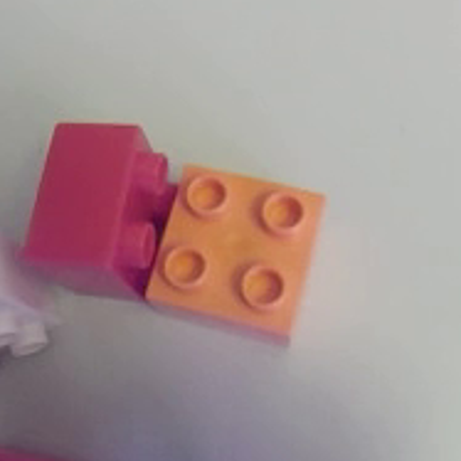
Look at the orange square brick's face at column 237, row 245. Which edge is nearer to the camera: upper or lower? The lower edge
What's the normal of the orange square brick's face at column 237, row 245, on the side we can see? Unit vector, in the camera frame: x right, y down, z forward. x=-0.08, y=-0.31, z=-0.95
